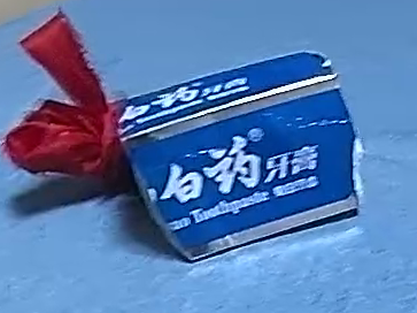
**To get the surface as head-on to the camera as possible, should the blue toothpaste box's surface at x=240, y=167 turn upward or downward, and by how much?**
Turn it up by 6°

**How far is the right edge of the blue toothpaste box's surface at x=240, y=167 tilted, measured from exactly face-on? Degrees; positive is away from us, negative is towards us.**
10

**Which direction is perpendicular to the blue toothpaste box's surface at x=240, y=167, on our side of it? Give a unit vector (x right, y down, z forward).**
x=0.14, y=0.08, z=-0.99

